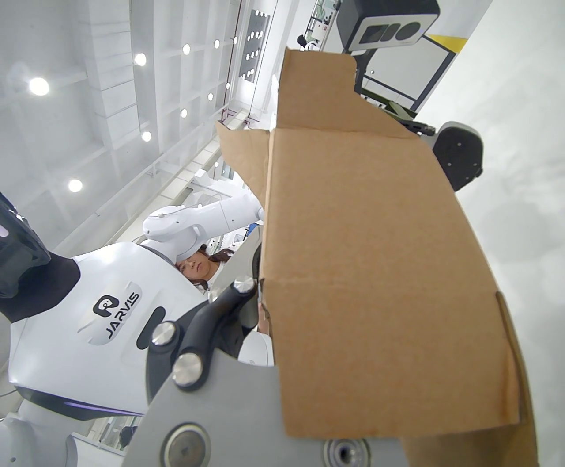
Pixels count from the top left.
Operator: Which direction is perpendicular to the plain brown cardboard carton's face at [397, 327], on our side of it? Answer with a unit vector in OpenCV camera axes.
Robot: (0.01, -0.45, -0.89)
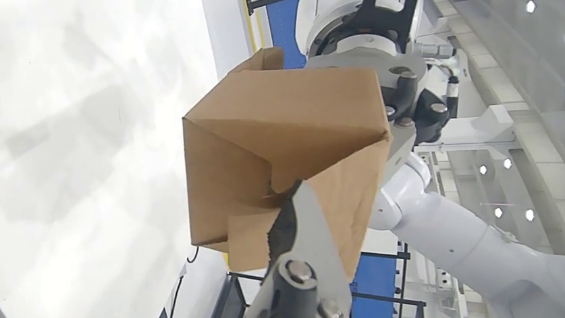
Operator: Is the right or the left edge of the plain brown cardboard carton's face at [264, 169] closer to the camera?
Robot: Right.
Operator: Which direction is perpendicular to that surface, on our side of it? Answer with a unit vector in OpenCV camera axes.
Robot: (-0.14, 0.48, -0.87)
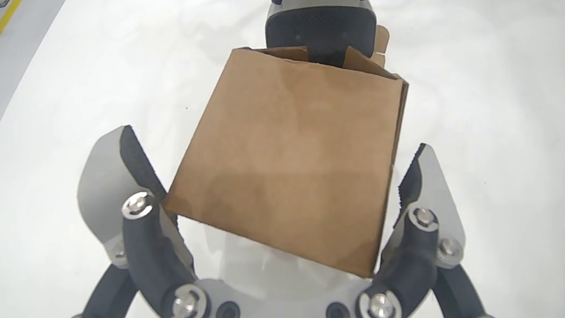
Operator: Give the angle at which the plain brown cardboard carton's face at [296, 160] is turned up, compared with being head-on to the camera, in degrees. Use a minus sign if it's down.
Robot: 14
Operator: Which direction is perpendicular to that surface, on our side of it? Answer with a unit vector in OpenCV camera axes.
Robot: (-0.08, -0.25, -0.96)
